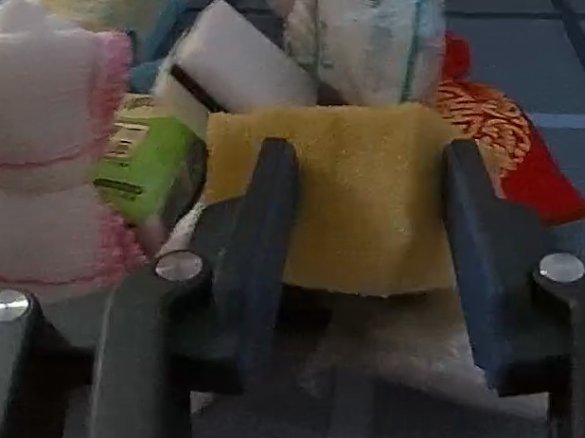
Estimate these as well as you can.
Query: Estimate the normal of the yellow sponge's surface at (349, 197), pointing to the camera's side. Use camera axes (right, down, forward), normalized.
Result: [-0.46, 0.02, -0.89]
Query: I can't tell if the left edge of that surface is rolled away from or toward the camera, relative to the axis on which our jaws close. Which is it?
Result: away
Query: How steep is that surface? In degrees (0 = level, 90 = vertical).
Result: 49°
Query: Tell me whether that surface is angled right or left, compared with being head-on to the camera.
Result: left
